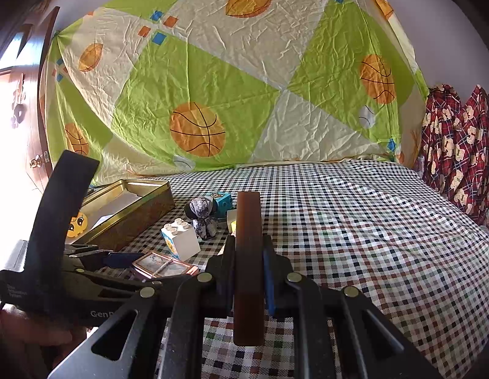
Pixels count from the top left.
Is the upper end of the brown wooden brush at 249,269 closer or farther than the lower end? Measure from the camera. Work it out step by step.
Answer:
Ends: upper 249,191; lower 248,346
Axis, lower to upper (right, down, forward): [0.02, -0.79, 0.62]
Result: Farther
